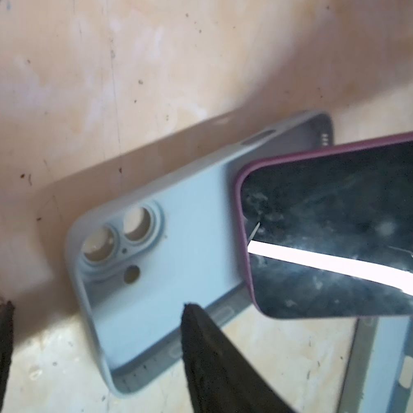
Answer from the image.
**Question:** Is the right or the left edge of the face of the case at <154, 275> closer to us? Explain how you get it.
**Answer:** Normal (right, down, forward): (0.67, 0.19, -0.71)
Result: left

